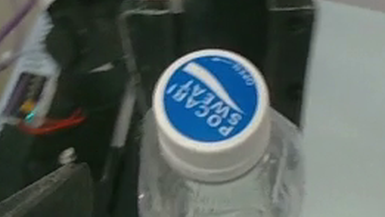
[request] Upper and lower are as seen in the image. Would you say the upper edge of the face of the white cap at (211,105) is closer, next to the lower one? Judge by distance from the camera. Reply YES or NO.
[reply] NO
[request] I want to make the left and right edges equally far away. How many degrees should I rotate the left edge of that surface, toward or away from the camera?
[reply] Turn it toward the camera by 6°
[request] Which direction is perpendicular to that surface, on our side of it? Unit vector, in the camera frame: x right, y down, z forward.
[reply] x=-0.12, y=-0.45, z=-0.89
